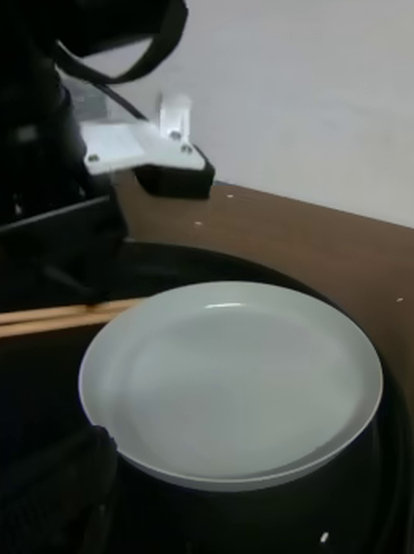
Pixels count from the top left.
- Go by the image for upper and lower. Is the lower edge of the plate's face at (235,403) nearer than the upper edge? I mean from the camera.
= Yes.
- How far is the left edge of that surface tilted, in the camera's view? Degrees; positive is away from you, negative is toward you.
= -2
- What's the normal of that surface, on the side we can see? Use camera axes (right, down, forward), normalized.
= [0.01, -0.84, -0.54]
